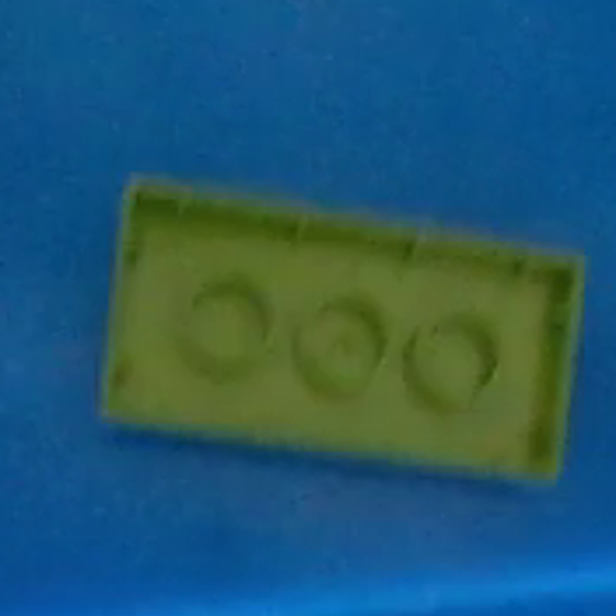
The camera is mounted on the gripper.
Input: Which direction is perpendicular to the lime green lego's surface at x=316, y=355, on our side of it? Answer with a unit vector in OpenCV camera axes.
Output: [0.02, -0.22, -0.97]
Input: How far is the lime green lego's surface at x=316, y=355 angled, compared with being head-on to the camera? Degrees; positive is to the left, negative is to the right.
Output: -2
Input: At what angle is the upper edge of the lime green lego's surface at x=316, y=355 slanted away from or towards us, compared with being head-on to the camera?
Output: Away from us by 11°
